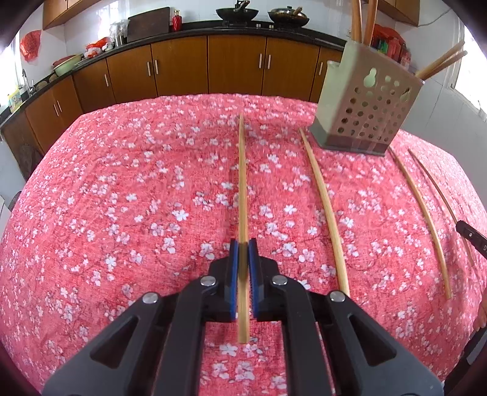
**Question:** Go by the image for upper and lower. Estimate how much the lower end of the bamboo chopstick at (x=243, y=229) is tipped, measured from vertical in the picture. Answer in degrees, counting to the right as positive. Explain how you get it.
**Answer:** Ends: lower (x=245, y=343); upper (x=241, y=113)
Result: 1

